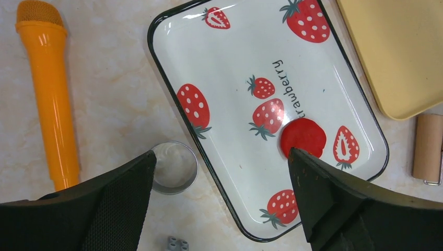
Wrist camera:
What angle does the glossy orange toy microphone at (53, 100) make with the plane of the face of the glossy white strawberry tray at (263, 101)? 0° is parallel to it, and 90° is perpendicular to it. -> 5°
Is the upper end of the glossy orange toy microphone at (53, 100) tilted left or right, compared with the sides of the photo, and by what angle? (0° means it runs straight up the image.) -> Left by 9°
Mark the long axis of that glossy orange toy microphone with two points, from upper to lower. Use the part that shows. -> (37, 0) and (66, 189)
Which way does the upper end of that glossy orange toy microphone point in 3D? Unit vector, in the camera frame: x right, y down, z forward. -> x=-0.10, y=-0.99, z=-0.07
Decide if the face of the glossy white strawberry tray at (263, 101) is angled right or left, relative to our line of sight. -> Right
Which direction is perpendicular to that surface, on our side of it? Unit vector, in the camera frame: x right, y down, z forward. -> x=0.13, y=-0.03, z=-0.99
